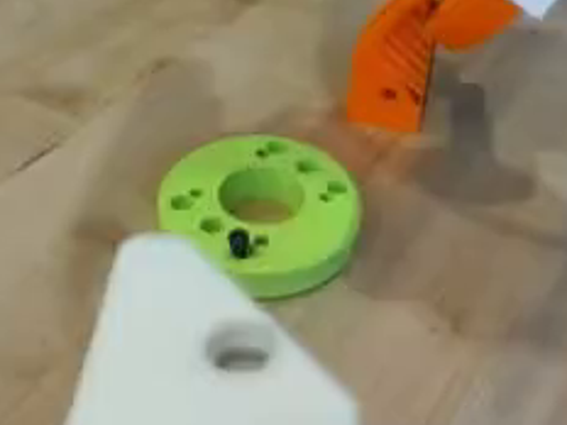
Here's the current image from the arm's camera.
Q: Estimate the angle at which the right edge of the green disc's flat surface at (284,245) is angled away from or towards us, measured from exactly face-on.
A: away from us by 5°
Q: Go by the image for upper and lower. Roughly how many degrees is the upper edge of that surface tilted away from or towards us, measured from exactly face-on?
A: away from us by 43°
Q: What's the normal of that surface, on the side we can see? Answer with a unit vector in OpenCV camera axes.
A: [0.06, -0.71, -0.70]
